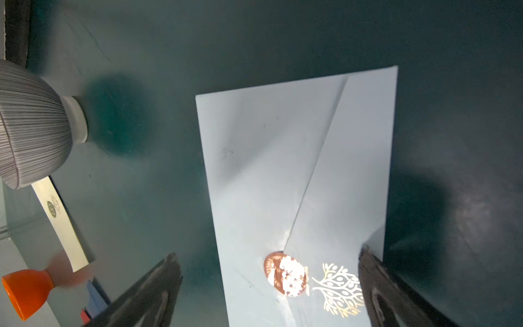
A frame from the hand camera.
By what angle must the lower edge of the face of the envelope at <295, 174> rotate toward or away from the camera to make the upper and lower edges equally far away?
Turn it toward the camera by 17°.
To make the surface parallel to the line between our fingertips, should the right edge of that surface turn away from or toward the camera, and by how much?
Turn it away from the camera by 26°.
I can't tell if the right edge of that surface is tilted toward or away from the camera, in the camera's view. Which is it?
Toward.
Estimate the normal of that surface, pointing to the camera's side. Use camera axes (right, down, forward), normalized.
[-0.46, 0.23, -0.86]
